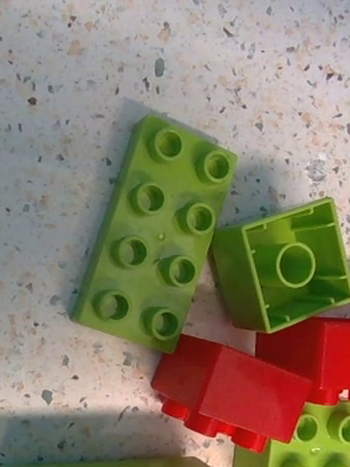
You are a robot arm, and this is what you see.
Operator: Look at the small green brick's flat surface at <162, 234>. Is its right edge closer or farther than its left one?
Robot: farther
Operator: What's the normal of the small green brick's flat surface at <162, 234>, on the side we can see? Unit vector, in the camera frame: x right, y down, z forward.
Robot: [0.41, -0.08, -0.91]
